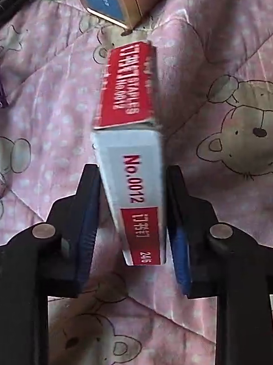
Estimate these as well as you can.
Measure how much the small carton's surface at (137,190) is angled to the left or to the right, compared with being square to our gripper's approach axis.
2 degrees to the left
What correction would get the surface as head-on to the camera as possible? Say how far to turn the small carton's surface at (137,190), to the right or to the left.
turn it 2 degrees to the right
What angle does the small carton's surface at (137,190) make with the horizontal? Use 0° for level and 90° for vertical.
60 degrees
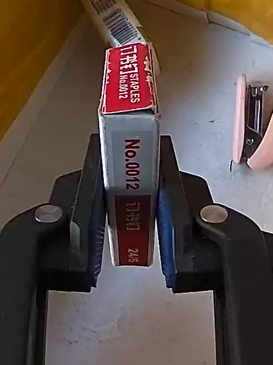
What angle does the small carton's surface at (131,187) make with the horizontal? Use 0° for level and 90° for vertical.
48 degrees
